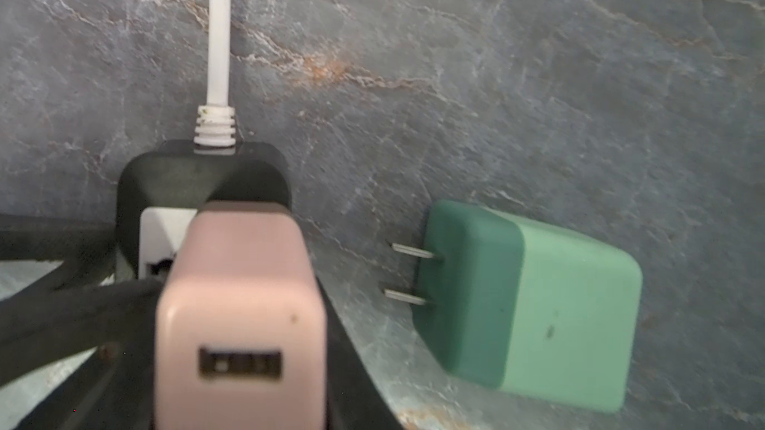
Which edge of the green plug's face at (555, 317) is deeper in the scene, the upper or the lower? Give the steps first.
Normal (right, down, forward): (0.32, 0.25, -0.91)
Result: lower
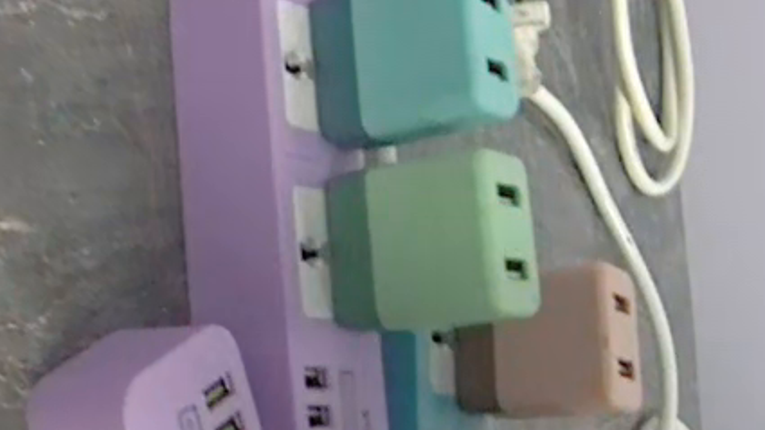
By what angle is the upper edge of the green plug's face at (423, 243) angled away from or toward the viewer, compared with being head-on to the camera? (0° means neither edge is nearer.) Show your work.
Normal (right, down, forward): (-0.49, -0.05, -0.87)
Result: away by 2°
